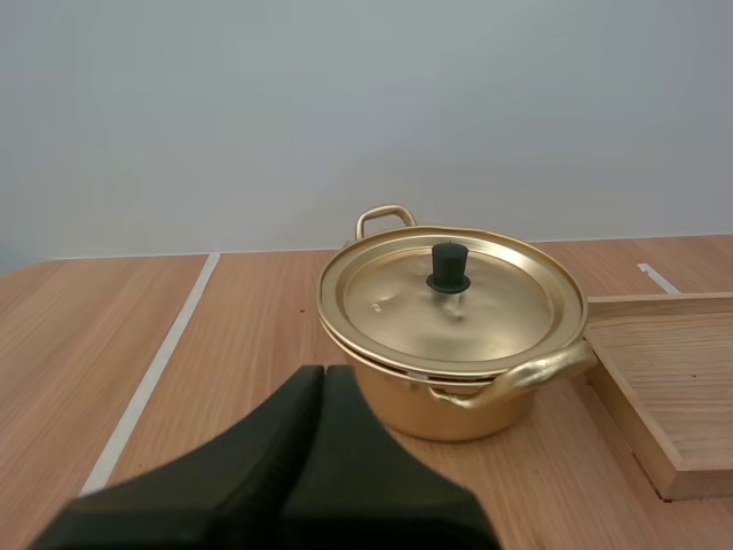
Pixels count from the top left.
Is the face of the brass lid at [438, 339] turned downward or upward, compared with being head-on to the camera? up
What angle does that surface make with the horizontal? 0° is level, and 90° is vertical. 1 deg
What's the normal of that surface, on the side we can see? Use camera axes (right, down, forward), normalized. x=-0.05, y=-0.85, z=-0.52
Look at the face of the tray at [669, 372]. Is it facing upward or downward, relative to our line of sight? up
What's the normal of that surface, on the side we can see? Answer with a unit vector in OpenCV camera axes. x=-0.03, y=-0.86, z=-0.51
